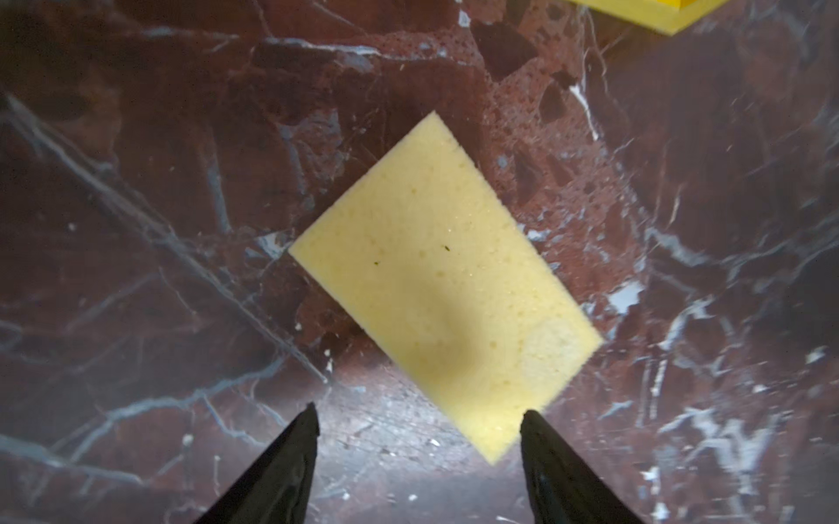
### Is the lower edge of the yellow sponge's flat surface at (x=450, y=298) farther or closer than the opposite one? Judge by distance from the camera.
Farther

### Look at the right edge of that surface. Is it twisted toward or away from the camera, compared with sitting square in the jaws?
Away

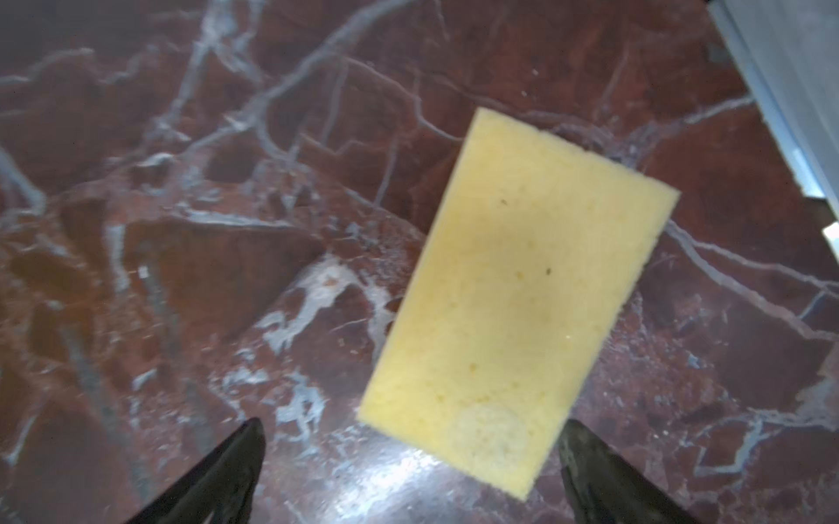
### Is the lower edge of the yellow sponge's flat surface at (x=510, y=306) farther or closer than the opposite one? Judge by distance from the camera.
Farther

